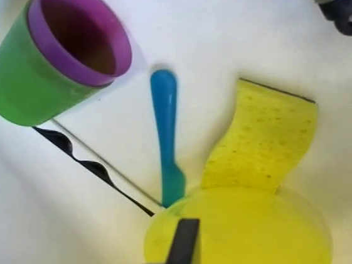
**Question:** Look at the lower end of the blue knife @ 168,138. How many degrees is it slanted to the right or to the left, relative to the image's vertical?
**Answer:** 5° to the right.

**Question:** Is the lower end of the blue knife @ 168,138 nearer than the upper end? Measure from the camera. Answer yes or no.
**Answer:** No.

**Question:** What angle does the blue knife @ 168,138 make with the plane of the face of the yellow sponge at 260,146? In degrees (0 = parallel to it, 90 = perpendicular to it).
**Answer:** 2°.

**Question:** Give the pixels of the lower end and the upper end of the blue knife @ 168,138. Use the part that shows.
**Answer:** 173,206 and 162,68

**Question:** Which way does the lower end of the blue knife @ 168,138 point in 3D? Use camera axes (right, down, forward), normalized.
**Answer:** (0.05, 0.86, 0.50)

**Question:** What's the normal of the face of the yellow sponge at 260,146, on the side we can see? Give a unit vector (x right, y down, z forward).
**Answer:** (-0.21, 0.47, -0.86)

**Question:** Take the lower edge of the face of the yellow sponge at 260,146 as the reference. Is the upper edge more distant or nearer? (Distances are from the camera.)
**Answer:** Nearer.

